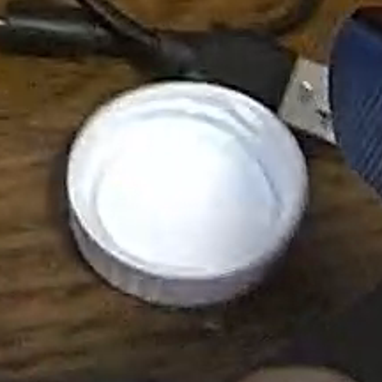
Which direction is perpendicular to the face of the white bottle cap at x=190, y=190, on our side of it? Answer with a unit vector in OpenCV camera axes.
(0.10, -0.49, -0.86)
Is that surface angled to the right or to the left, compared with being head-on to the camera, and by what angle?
7 degrees right
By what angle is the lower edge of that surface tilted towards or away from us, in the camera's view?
30 degrees towards
